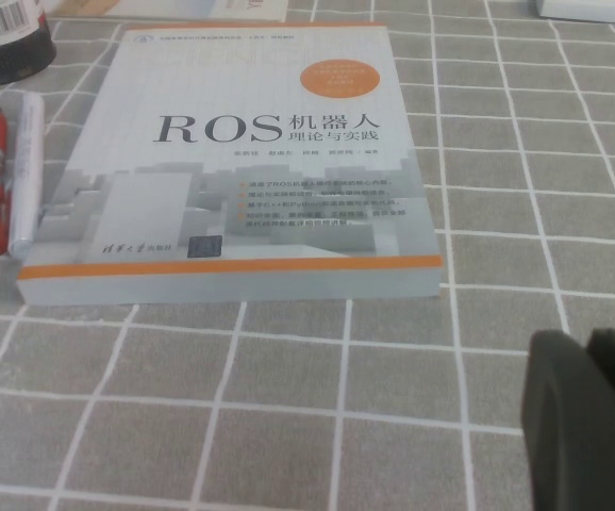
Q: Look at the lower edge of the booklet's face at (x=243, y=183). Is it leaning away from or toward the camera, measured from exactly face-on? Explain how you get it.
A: Normal (right, down, forward): x=-0.02, y=-0.73, z=-0.68
Result: Toward.
